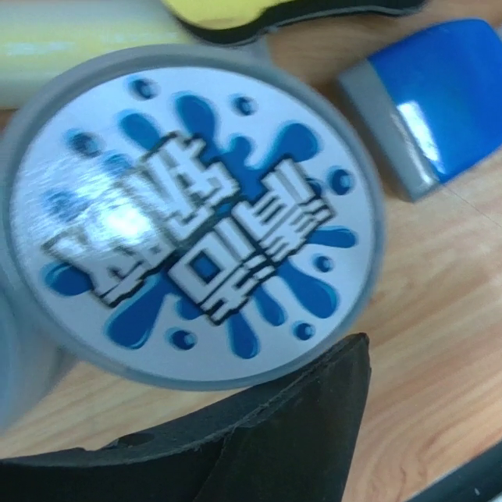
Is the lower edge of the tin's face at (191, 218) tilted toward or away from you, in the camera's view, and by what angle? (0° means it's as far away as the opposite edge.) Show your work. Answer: Normal (right, down, forward): x=-0.04, y=0.15, z=-0.99
Result: 5° away.
